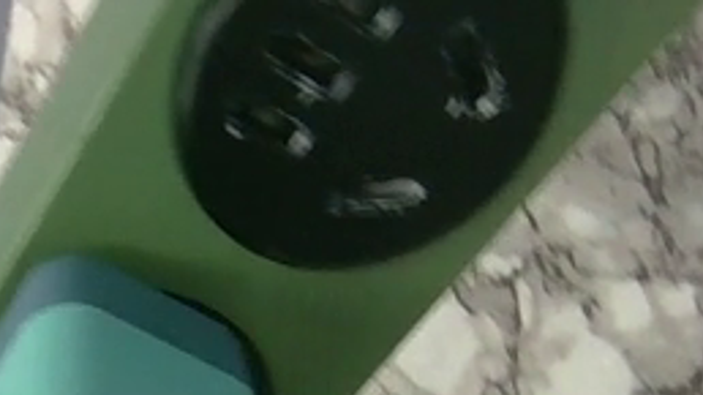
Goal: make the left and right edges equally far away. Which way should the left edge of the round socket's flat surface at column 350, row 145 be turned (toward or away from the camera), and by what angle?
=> Turn it away from the camera by 7 degrees.
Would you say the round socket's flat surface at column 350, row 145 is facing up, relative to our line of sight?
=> No.
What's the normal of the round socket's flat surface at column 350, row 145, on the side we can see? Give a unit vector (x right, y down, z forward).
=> (0.12, 0.43, -0.90)
